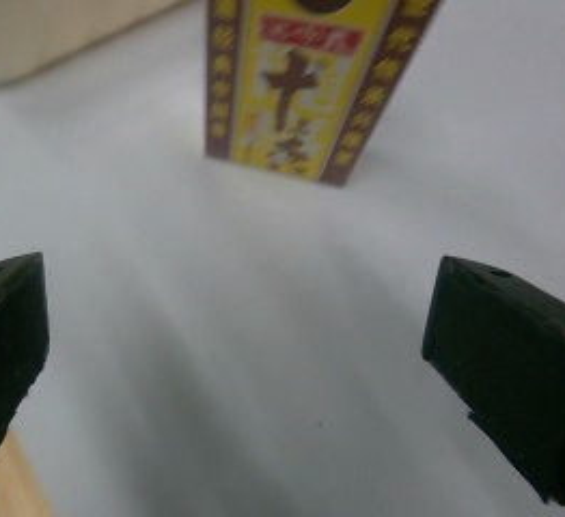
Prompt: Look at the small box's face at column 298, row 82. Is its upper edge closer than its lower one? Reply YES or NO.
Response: YES

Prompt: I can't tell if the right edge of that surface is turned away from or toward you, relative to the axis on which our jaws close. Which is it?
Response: toward me

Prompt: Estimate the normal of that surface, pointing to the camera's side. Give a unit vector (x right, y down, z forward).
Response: x=-0.19, y=0.89, z=-0.42

